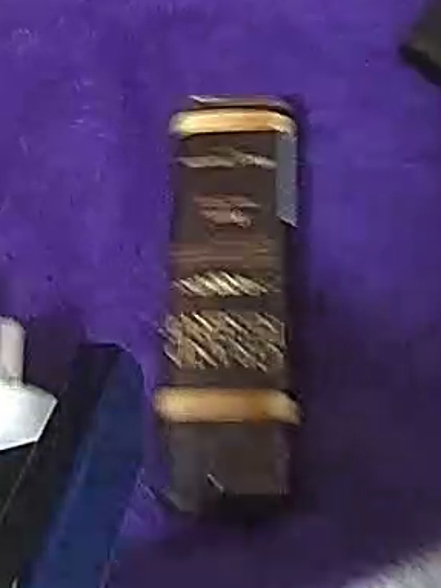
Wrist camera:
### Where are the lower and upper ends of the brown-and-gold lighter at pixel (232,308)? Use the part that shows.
(225,518) and (242,97)

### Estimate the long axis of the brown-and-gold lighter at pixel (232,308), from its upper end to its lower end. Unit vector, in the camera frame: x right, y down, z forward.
[-0.05, 0.93, -0.37]

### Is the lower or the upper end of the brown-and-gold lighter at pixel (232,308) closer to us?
lower

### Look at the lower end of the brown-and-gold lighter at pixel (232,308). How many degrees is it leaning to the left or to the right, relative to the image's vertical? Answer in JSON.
{"direction": "left", "degrees": 2}

